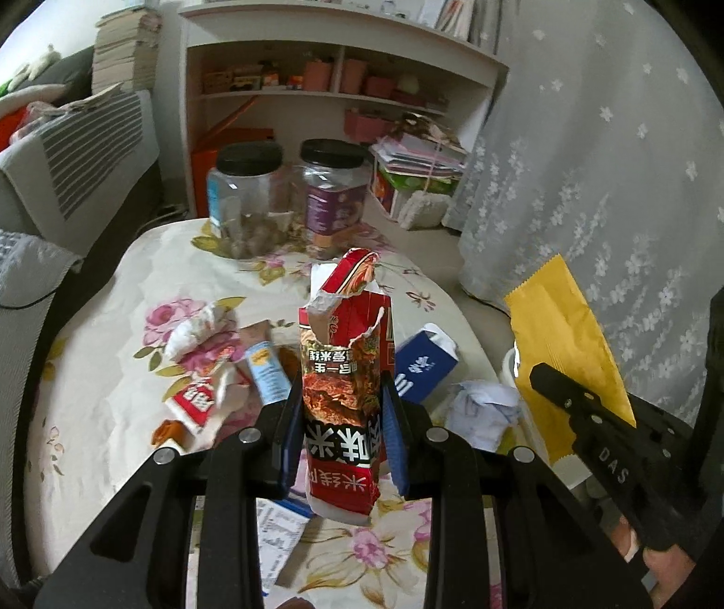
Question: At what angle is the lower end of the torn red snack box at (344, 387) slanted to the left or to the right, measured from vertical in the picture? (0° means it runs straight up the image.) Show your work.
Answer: Ends: lower (339, 524); upper (348, 248)
Result: To the left by 2°.

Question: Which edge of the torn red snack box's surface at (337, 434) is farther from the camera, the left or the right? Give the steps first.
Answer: Normal (right, down, forward): x=-0.13, y=-0.05, z=-0.99
Result: The left edge.

